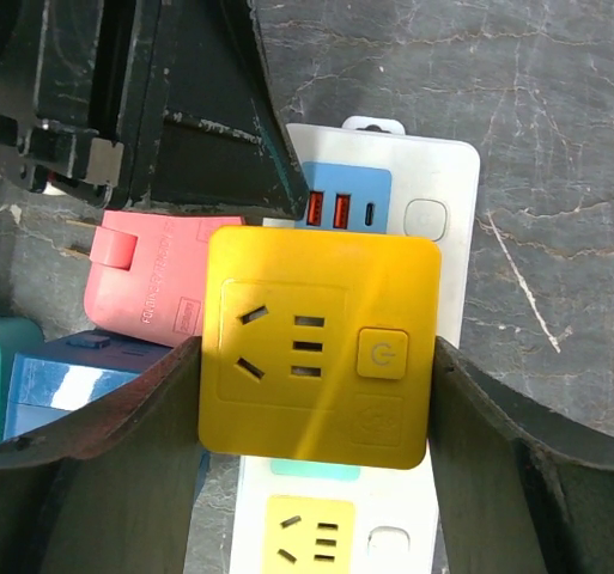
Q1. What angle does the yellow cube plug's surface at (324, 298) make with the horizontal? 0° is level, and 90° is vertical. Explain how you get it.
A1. Normal (right, down, forward): (-0.10, 0.03, -0.99)
Up: (-0.01, 0.04, -1.00)
Result: 5°.

